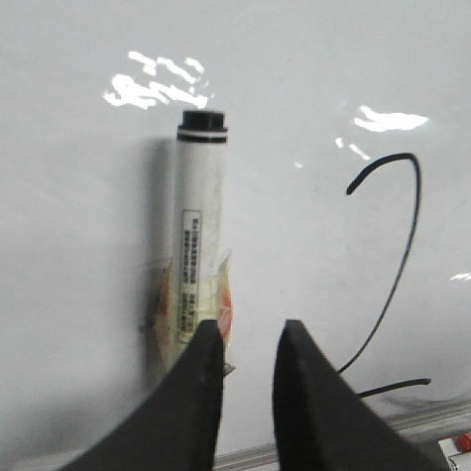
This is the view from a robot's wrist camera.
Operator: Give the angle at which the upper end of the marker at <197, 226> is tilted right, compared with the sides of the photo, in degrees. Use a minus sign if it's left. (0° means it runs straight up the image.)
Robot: 1
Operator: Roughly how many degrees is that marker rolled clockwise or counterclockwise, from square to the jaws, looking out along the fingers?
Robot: 0°.
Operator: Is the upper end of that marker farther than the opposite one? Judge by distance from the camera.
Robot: No.
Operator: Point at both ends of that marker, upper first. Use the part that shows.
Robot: <199, 110> and <195, 343>
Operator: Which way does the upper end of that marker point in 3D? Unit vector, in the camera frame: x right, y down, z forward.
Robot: [0.04, -0.95, -0.31]
